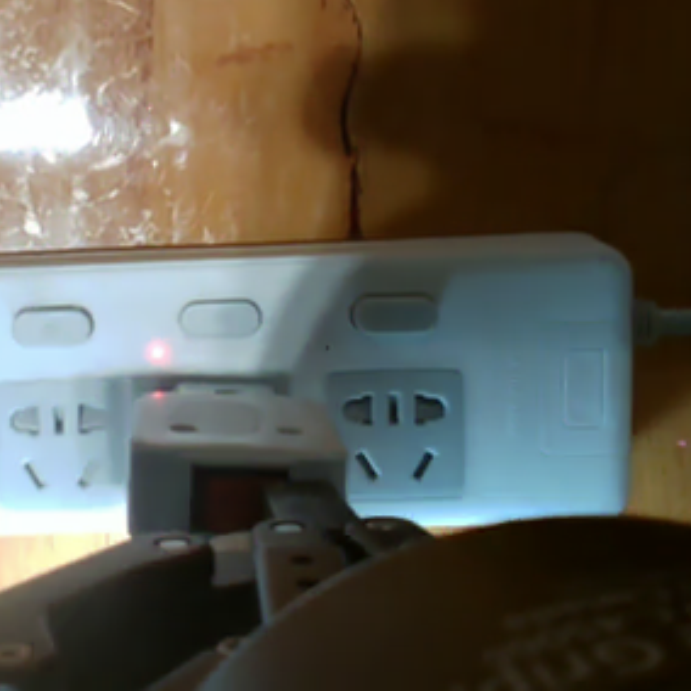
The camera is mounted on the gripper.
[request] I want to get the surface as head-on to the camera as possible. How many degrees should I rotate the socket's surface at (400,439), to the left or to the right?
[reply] turn it 12° to the left
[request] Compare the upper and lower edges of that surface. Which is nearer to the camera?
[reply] the upper edge
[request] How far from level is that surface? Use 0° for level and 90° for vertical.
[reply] 1°
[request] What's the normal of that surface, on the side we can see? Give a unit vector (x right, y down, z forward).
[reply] (0.16, 0.19, -0.97)
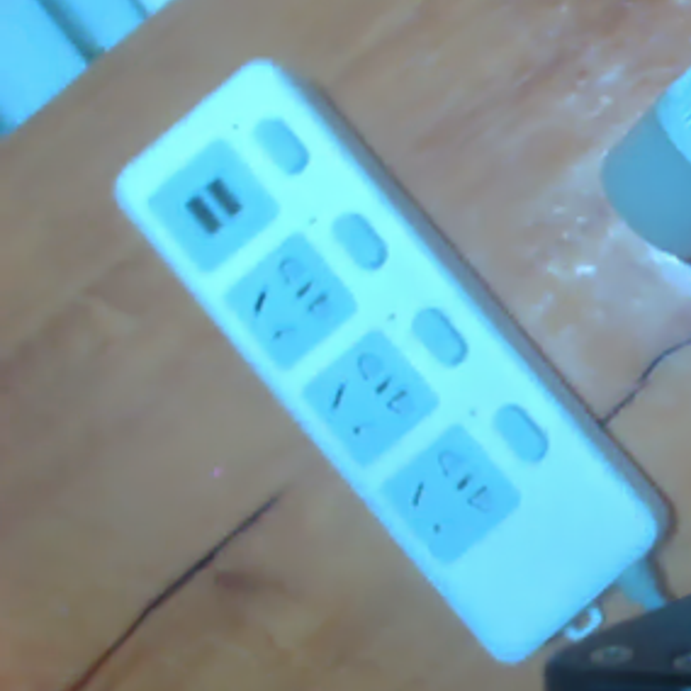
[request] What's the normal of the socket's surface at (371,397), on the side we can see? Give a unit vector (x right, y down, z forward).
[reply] (-0.39, 0.02, -0.92)
